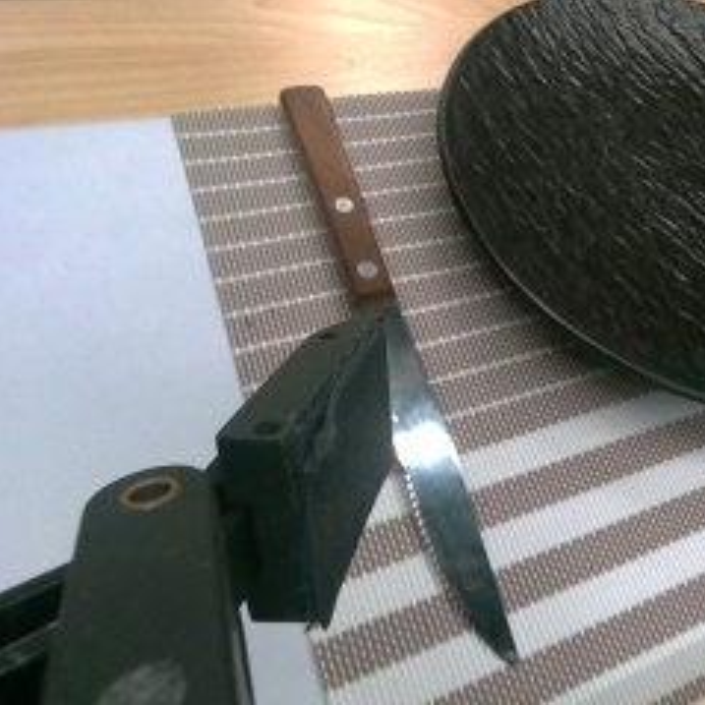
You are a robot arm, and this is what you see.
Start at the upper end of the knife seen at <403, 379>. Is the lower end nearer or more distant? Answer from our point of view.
nearer
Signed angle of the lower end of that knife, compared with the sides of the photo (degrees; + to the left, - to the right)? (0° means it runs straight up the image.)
-19
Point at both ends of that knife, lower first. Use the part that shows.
<501, 668> and <304, 85>
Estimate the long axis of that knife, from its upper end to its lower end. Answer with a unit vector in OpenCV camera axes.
(0.27, 0.88, -0.38)
